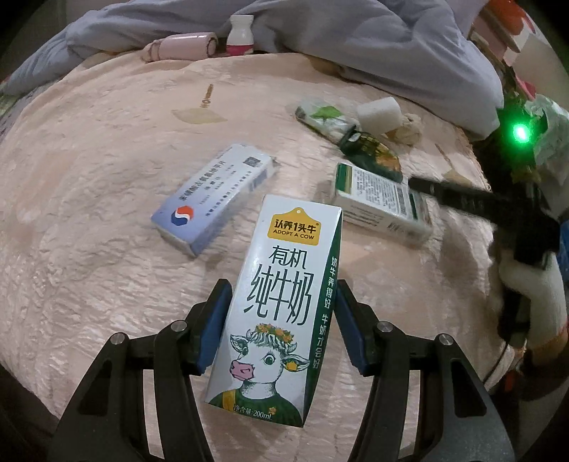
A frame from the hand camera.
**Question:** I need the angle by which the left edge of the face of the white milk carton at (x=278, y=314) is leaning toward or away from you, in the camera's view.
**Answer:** away by 3 degrees

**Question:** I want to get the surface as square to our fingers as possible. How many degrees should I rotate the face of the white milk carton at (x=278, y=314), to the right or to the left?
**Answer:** turn it right by 4 degrees

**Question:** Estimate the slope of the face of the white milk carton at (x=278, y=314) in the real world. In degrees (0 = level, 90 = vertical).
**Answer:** 11 degrees

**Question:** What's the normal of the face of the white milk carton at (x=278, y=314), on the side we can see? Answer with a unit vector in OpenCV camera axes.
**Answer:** x=-0.02, y=-0.44, z=-0.90

